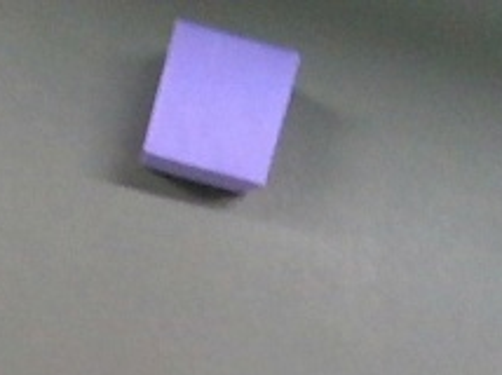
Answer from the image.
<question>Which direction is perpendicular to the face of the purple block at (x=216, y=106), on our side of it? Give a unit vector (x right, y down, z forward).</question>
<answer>x=0.11, y=-0.07, z=-0.99</answer>
